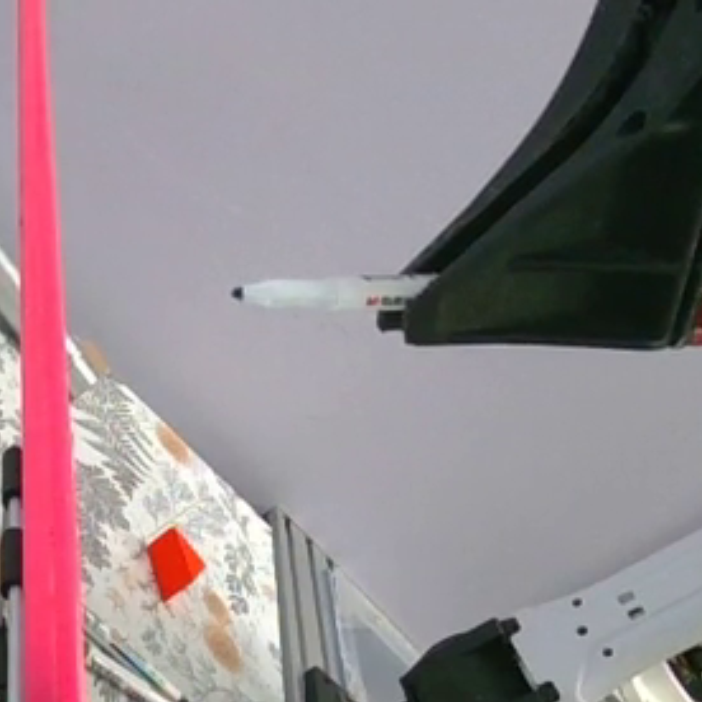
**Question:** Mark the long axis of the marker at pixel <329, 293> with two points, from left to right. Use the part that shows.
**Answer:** <232, 295> and <430, 292>

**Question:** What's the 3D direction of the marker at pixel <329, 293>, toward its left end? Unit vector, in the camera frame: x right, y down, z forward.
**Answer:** [-0.95, 0.00, -0.30]

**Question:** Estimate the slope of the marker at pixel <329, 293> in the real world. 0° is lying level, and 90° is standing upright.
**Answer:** 43°.

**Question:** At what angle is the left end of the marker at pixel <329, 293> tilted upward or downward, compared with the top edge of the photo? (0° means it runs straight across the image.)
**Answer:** 1° downward.

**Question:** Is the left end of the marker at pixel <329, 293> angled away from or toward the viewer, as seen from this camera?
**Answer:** Toward the viewer.

